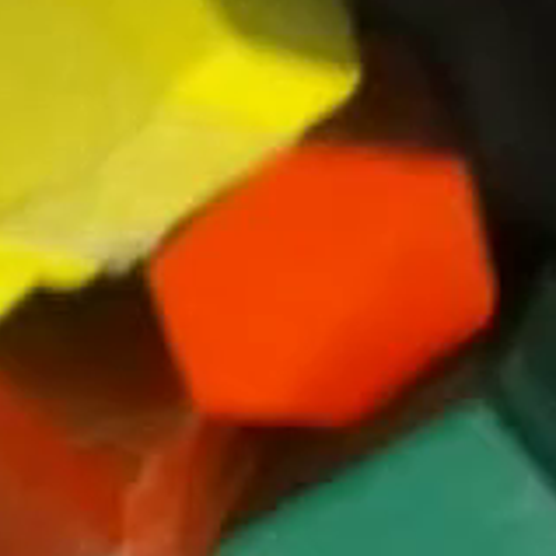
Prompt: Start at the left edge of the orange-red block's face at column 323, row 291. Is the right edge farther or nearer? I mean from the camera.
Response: farther

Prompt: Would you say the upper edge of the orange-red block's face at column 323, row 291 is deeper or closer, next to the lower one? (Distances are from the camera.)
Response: closer

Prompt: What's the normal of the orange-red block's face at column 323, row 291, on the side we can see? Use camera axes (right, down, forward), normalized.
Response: (0.13, 0.52, -0.85)

